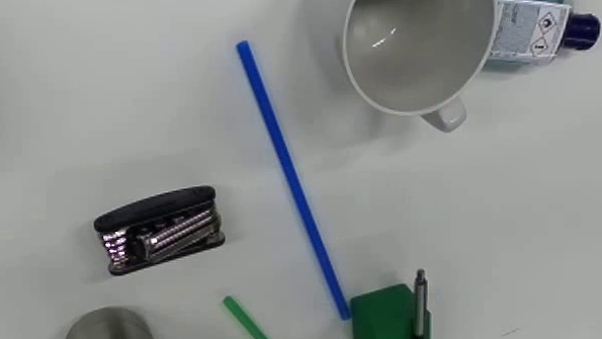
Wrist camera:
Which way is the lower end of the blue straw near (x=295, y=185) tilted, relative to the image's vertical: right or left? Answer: Right.
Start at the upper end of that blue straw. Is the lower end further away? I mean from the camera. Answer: Yep.
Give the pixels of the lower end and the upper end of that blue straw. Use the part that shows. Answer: (x=346, y=320) and (x=240, y=41)
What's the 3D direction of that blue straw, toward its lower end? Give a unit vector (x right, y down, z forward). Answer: (0.32, 0.84, 0.45)
